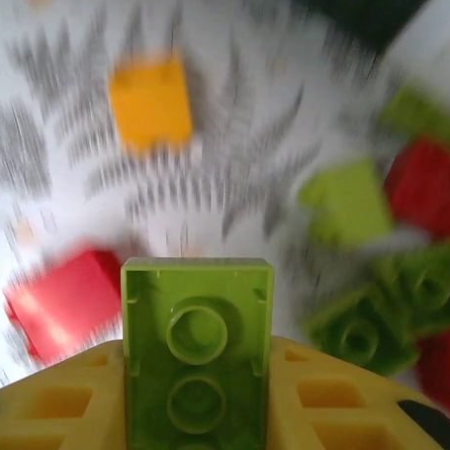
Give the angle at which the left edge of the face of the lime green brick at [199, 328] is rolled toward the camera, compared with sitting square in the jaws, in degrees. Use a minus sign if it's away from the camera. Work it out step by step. Normal (right, down, forward): (0.09, 0.07, -0.99)
Line between the fingertips: (1.00, -0.02, 0.09)
Result: 0
